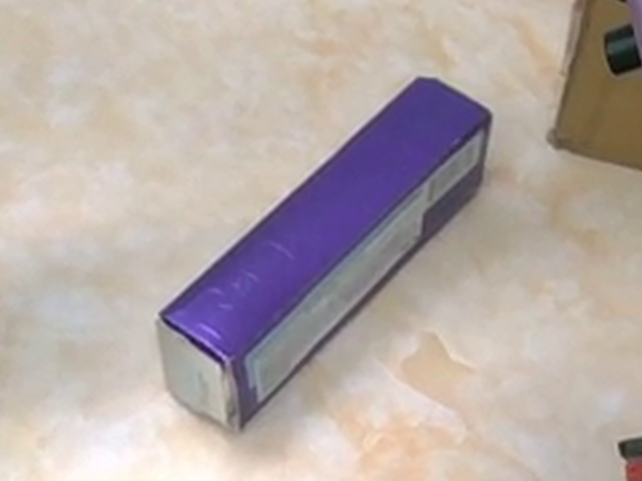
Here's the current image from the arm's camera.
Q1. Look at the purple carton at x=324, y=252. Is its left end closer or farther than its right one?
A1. closer

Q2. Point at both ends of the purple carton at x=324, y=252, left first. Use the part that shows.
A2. x=178, y=397 and x=479, y=101

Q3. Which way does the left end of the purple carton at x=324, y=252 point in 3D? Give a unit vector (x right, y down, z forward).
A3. [-0.61, 0.58, -0.54]

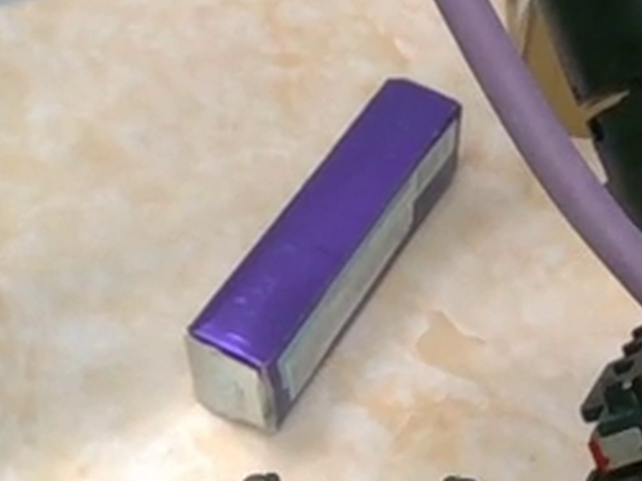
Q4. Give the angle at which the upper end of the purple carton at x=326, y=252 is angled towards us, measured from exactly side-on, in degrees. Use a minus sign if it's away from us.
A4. -35

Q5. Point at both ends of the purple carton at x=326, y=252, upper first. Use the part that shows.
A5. x=439, y=90 and x=215, y=413

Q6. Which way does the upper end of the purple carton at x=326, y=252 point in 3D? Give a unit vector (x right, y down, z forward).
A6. [0.48, -0.68, 0.56]

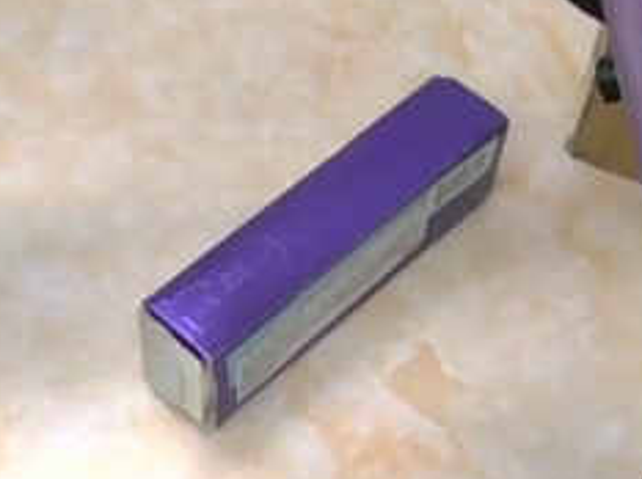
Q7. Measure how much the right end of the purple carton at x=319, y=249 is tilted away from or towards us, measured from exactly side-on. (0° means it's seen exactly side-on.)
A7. 32° away

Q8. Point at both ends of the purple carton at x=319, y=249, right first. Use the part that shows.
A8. x=493, y=103 and x=151, y=388

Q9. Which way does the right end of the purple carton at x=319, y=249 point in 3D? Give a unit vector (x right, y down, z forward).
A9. [0.66, -0.54, 0.52]

